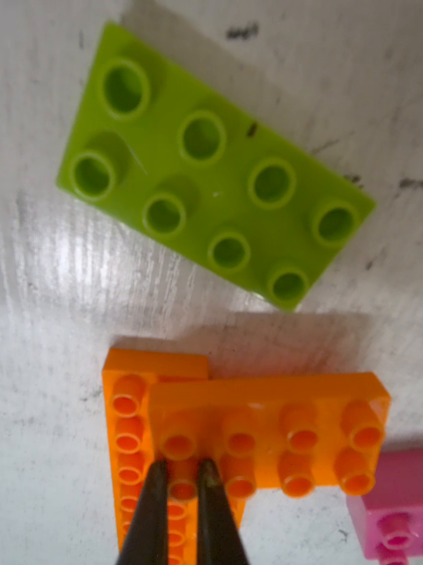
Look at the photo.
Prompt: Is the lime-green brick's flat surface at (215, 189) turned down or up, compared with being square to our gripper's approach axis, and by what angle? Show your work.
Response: Normal (right, down, forward): x=0.04, y=0.42, z=-0.90
Fingers: x=-0.07, y=-0.42, z=0.90
Result: 0 deg

